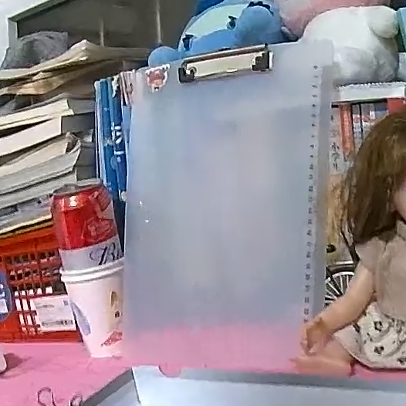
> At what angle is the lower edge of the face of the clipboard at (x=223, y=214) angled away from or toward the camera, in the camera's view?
11 deg toward the camera
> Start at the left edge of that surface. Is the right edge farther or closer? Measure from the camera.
Closer
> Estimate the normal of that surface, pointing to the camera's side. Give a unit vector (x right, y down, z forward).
[-0.51, -0.18, -0.84]
